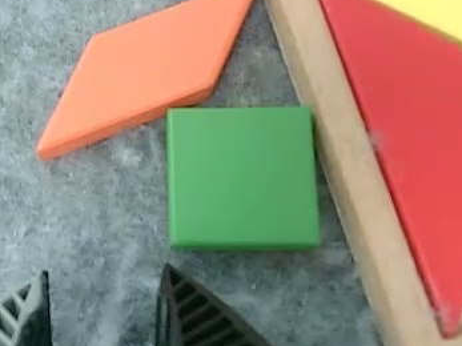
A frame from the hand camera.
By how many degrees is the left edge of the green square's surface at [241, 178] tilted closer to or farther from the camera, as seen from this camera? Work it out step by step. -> Normal (right, down, forward): x=0.17, y=-0.29, z=-0.94
Result: closer to the camera by 11°
